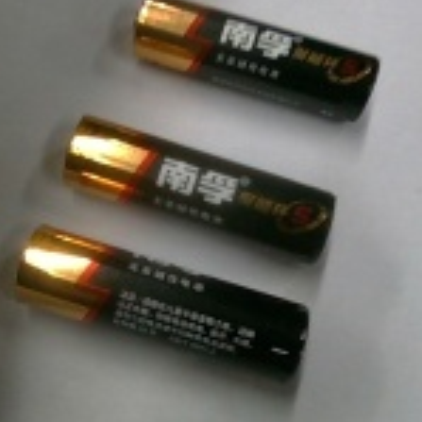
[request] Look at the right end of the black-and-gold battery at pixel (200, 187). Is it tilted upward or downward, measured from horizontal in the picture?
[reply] Down.
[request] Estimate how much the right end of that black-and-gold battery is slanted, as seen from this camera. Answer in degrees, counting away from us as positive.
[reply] -6
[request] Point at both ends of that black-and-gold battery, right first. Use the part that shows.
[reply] (330, 228) and (68, 146)
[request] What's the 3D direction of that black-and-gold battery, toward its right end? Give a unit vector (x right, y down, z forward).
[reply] (0.95, 0.30, -0.07)
